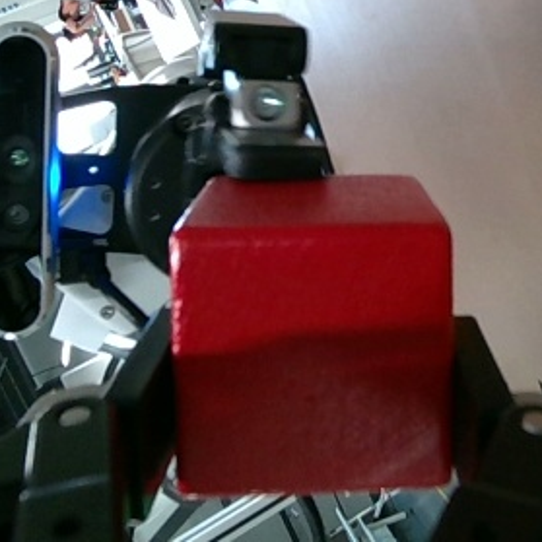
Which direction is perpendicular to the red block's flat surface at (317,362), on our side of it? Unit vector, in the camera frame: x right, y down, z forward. [-0.08, 0.24, -0.97]
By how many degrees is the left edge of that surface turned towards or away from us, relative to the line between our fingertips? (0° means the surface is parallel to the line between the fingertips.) 2° towards
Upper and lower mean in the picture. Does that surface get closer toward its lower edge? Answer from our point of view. no
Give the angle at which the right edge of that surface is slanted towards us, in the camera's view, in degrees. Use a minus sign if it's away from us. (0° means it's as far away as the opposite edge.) 1
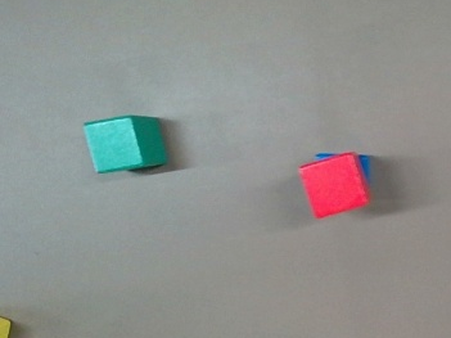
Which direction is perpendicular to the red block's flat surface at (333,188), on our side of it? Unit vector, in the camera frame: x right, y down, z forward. [-0.44, 0.06, -0.90]
